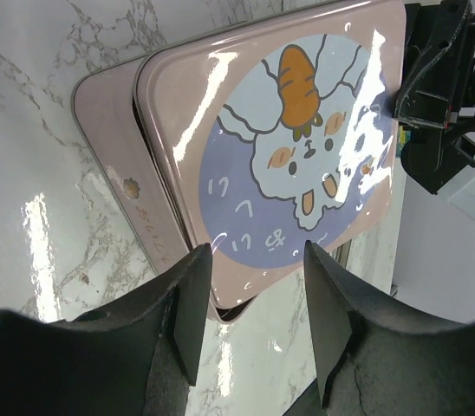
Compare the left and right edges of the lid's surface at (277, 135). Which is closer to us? the left edge
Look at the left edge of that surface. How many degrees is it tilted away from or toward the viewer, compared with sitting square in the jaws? 34 degrees toward the viewer
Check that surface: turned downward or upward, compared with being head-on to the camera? downward
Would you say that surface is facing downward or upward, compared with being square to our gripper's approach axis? upward
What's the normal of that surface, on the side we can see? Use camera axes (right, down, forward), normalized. (0.52, 0.43, -0.74)
